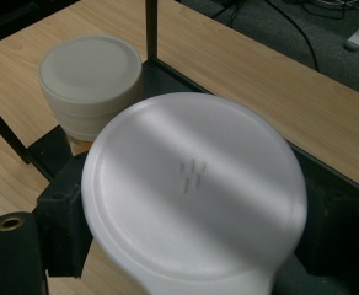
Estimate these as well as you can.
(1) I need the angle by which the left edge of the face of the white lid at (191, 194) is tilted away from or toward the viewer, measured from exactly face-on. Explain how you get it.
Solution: Normal (right, down, forward): x=0.06, y=-0.50, z=-0.86
Result: 6° toward the viewer
